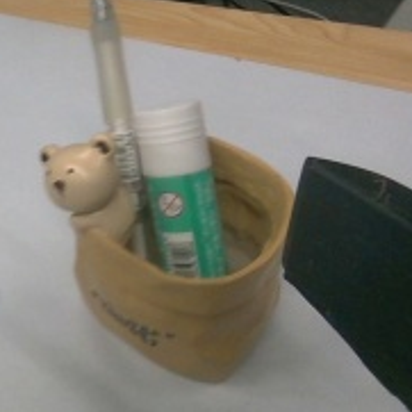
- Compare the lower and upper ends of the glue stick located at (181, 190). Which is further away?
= Lower
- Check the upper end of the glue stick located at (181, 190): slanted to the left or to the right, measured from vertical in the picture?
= Left
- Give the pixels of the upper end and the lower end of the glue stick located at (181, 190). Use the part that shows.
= (165, 106) and (197, 278)
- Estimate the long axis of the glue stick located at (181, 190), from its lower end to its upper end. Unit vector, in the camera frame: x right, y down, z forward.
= [-0.15, -0.96, -0.23]
